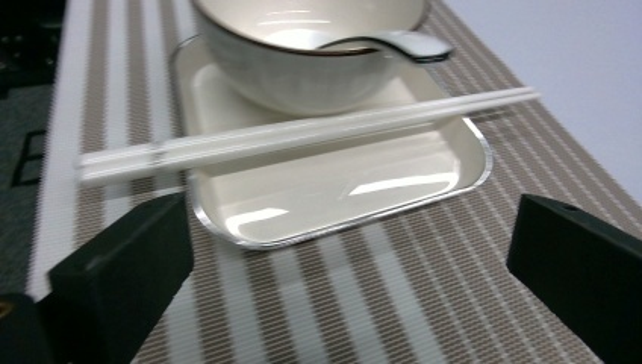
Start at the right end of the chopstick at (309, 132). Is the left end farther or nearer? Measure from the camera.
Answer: Nearer.
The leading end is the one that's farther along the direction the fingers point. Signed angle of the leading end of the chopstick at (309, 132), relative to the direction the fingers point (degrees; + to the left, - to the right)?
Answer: -69
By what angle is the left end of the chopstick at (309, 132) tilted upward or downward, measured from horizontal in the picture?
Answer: 10° downward.
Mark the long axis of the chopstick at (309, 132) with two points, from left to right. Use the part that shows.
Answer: (77, 173) and (538, 92)
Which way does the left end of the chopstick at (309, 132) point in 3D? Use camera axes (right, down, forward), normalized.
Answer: [-0.93, 0.21, -0.31]
